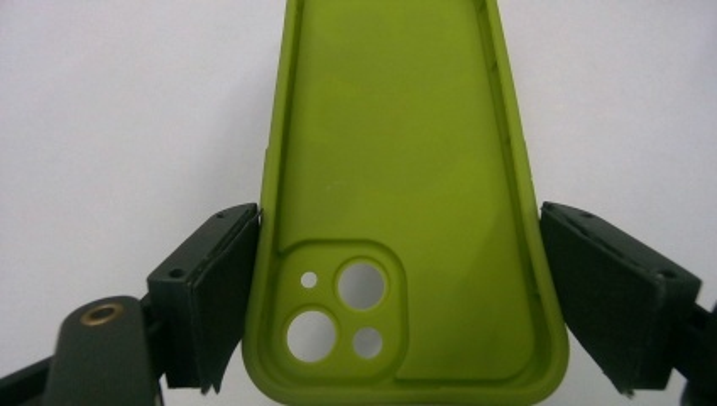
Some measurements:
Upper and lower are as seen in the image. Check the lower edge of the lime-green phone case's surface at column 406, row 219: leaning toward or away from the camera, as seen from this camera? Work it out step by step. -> Normal (right, down, forward): [-0.01, -0.39, -0.92]
Result: Toward
